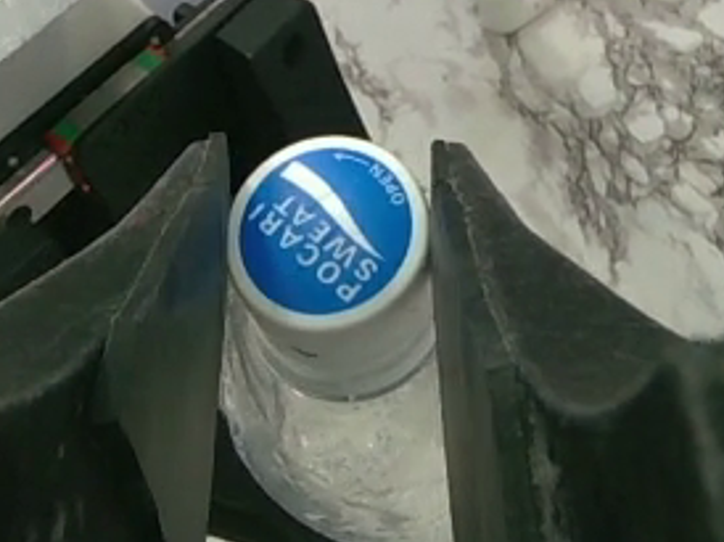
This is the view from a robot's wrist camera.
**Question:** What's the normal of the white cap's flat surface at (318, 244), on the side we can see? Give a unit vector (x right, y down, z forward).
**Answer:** (-0.05, -0.21, -0.98)

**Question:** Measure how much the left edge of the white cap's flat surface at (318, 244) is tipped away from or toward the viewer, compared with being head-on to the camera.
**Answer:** 5 degrees away from the viewer

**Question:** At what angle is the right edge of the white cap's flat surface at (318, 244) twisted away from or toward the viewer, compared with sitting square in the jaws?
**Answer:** 1 degree toward the viewer

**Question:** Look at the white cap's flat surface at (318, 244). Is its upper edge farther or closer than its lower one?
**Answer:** Farther

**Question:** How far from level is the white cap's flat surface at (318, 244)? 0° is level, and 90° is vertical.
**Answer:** 21 degrees

